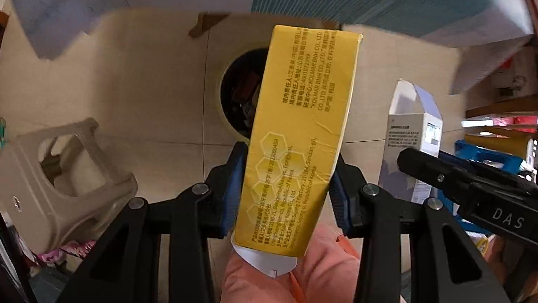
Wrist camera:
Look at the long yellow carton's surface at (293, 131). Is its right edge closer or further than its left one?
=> Closer.
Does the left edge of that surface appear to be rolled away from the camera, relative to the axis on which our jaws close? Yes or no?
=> Yes.
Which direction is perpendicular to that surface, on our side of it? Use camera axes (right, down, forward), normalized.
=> (-0.25, 0.16, -0.95)
